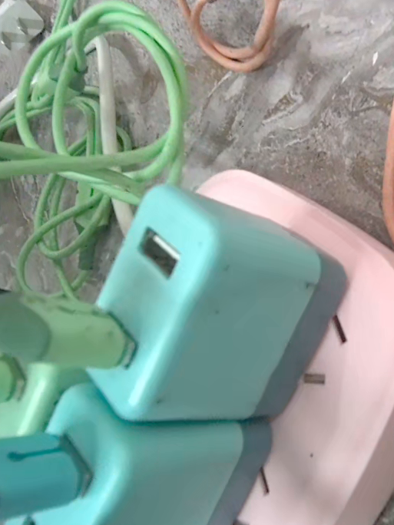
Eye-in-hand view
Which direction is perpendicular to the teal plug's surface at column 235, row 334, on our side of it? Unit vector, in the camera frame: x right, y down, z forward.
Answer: (0.45, 0.47, -0.76)
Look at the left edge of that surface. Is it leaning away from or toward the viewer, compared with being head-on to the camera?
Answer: Toward.
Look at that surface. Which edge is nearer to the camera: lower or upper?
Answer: Upper.
